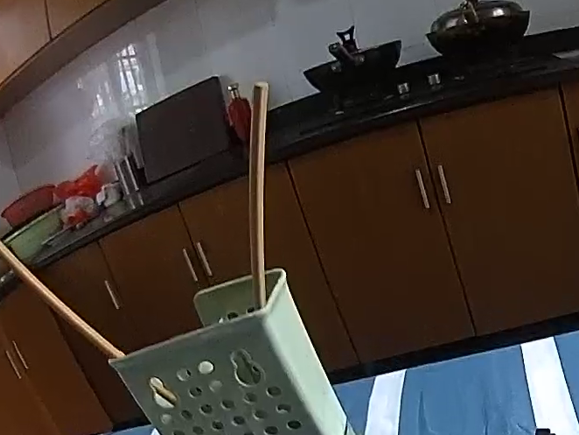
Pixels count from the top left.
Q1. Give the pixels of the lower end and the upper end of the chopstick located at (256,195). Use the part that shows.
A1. (260,308) and (261,81)

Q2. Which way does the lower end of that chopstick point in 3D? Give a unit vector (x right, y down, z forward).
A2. [0.00, 0.90, 0.43]

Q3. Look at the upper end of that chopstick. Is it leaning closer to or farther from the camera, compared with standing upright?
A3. Closer

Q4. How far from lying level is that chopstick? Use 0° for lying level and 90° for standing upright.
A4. 66°

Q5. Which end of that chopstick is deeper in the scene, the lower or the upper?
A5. The lower end

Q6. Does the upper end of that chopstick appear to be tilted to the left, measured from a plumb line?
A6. No

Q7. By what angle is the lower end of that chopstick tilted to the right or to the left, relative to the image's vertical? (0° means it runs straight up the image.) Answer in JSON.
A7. {"direction": "none", "degrees": 0}

